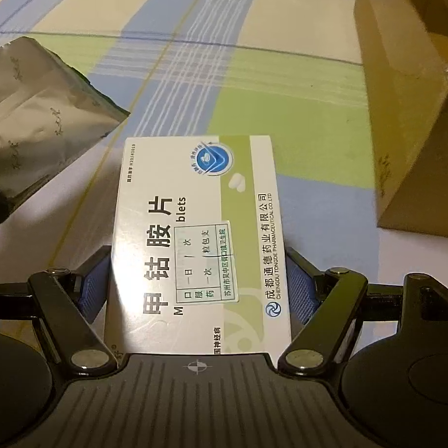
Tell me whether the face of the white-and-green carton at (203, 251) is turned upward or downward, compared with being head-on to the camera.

Up

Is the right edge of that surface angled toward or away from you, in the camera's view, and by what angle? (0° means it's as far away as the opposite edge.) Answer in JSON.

{"direction": "toward", "degrees": 3}

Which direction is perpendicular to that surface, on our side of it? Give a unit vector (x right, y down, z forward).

x=0.00, y=-0.39, z=-0.92

